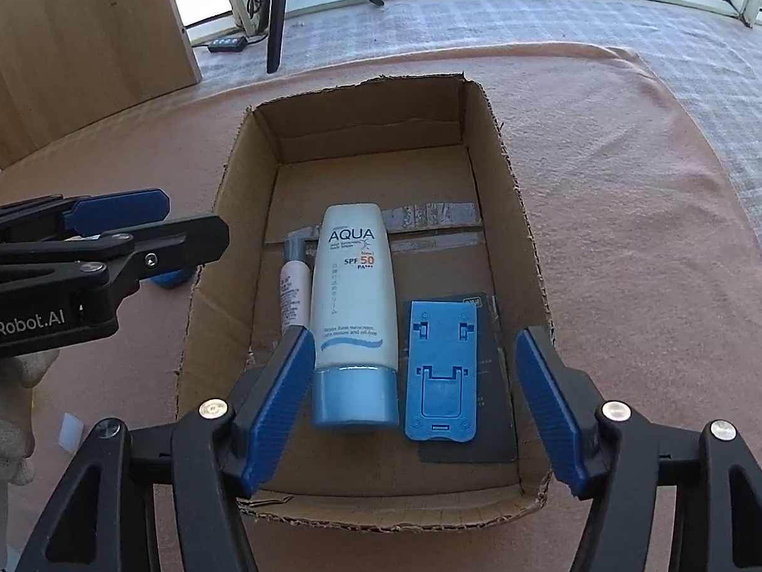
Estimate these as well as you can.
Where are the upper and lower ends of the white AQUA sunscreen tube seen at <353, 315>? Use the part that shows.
<354, 203> and <356, 427>
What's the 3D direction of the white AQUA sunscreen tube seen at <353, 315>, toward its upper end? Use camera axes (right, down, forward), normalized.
[-0.04, -0.86, 0.51]
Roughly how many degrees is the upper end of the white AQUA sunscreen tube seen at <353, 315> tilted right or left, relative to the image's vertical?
0°.
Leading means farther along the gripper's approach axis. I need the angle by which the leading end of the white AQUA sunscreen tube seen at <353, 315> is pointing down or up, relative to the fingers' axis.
Up by 37°.
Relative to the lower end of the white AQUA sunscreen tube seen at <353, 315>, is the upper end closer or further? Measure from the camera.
Further.
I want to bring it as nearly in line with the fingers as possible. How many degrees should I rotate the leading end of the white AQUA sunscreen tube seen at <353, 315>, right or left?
Turn it right by 6°.
